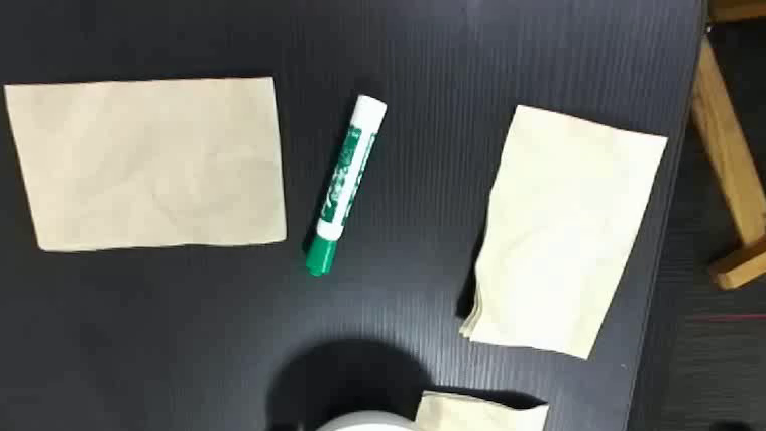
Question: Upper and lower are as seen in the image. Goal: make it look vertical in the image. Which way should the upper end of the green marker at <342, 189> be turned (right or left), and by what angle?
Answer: turn it left by 19°

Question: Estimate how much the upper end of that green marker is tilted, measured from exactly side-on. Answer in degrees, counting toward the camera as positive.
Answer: 11

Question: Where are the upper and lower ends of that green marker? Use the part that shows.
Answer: <373, 98> and <313, 275>

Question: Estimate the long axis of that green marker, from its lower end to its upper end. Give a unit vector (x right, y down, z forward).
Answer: (0.34, -0.92, -0.20)

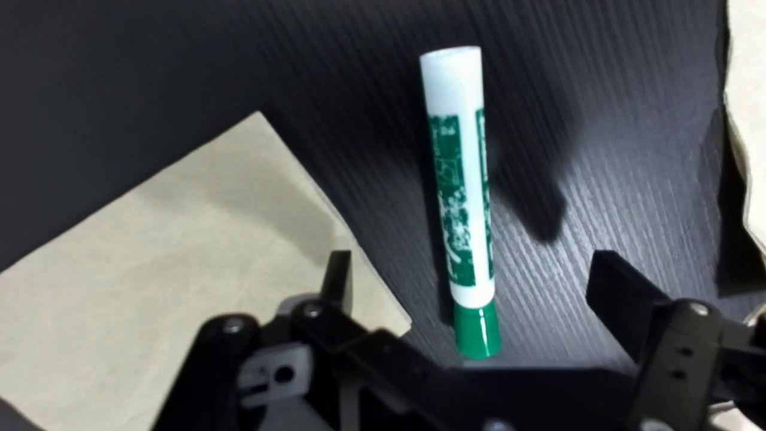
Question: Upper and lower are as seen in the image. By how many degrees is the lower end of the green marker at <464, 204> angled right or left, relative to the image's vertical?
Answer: right by 6°

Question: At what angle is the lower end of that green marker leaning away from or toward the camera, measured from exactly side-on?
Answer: away from the camera by 30°

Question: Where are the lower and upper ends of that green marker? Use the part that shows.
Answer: <480, 359> and <448, 48>

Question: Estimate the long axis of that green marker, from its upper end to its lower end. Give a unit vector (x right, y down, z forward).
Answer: (0.17, 0.88, 0.44)

